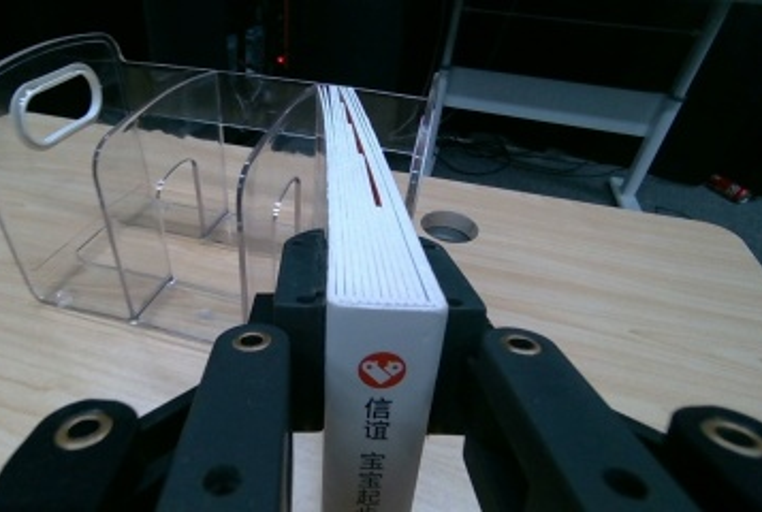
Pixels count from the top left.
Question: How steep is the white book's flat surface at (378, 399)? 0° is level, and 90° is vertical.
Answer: 76°

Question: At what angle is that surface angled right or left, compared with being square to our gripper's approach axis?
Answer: 0°

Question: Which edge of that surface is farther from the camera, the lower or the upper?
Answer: lower

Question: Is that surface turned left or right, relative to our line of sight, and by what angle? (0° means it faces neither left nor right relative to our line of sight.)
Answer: right by 7°

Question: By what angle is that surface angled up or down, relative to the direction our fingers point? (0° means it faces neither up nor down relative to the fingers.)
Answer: down by 7°

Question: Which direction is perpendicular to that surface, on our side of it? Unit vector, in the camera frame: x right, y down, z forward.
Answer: x=0.11, y=0.42, z=-0.90

